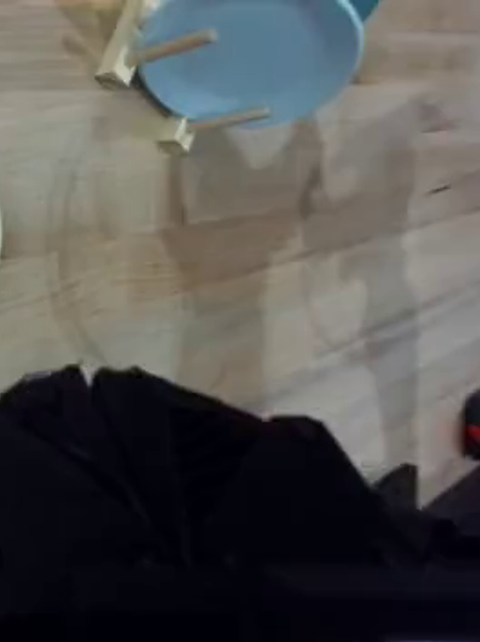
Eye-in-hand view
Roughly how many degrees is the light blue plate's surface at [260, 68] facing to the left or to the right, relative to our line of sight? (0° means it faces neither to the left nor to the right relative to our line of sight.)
left by 7°
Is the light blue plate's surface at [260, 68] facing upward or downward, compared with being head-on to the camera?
down
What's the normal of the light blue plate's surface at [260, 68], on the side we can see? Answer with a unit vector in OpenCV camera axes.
(-0.15, 0.88, -0.44)
